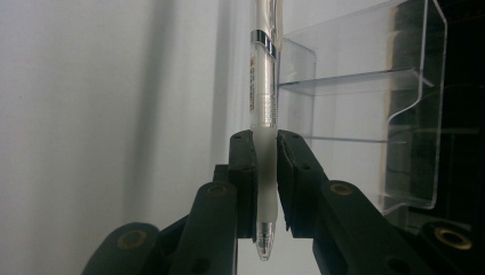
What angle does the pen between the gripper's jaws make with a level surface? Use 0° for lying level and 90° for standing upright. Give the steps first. Ends: upper (263, 0); lower (266, 260)
Axis, lower to upper (right, down, forward): x=-0.02, y=-1.00, z=-0.09
Up: x=0.67, y=0.02, z=-0.74
Result: 2°
